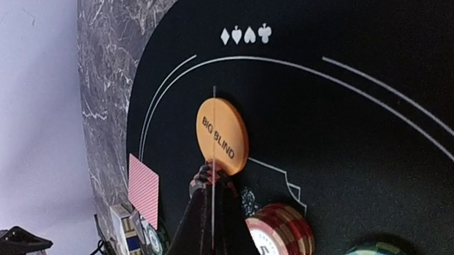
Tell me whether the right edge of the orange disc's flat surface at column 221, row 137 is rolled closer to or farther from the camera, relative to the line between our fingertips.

closer to the camera

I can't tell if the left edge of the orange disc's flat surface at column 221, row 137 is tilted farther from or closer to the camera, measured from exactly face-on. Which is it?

farther from the camera

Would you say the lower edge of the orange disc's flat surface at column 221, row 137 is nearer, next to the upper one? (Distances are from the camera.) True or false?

false

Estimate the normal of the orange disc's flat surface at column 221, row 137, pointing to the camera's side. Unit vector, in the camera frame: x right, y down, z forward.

[-0.79, 0.19, -0.58]

